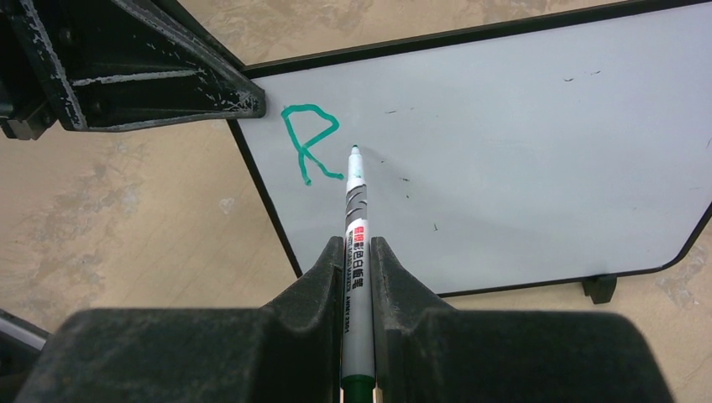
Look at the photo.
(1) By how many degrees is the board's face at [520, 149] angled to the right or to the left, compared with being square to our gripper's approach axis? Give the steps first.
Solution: Normal (right, down, forward): [-0.01, 0.64, -0.77]
Fingers: [0.01, -0.77, 0.64]
Result: 0 degrees.
